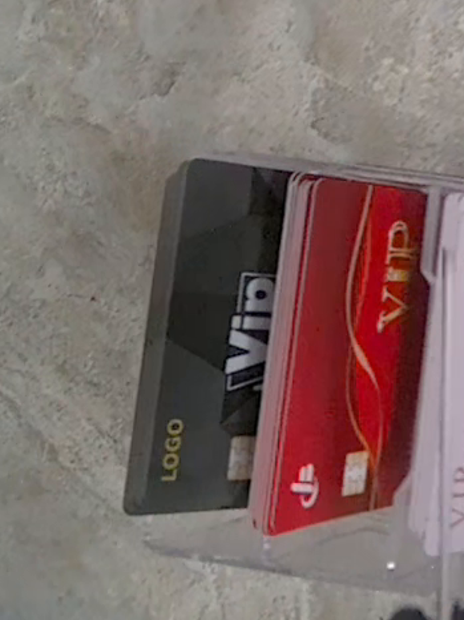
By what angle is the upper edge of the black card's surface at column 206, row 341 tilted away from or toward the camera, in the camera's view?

Toward the camera by 11°

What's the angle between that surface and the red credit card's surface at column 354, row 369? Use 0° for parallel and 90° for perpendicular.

14°

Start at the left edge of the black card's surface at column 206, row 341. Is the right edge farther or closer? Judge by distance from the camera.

Farther

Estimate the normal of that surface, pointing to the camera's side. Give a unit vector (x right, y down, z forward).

x=0.30, y=0.15, z=-0.94

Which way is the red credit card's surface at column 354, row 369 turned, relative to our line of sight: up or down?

Down

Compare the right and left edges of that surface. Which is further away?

The right edge

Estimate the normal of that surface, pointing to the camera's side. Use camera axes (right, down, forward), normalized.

x=0.52, y=0.17, z=-0.84

